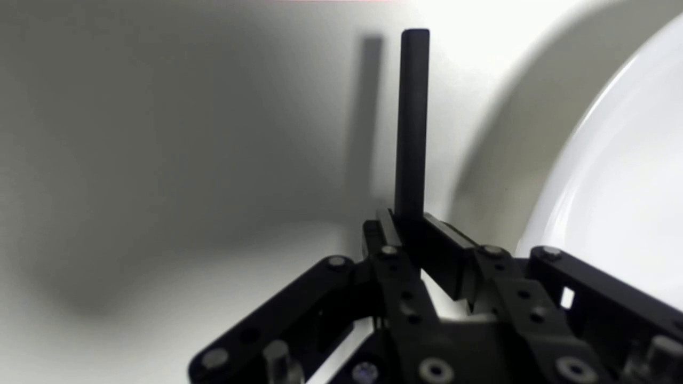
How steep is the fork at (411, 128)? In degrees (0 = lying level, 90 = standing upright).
5 deg
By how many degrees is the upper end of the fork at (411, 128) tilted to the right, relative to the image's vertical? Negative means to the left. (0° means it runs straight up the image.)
2
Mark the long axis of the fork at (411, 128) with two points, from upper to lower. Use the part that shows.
(415, 28) and (408, 219)
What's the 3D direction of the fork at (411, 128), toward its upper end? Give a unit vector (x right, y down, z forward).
x=-0.02, y=-0.96, z=-0.27
